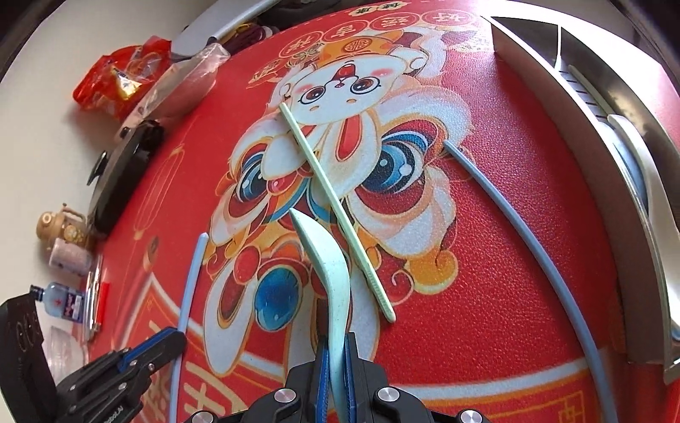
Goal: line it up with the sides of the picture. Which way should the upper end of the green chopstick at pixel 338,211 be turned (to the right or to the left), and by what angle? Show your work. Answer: Ends: upper 281,103; lower 392,322
Result: turn it right by 27°
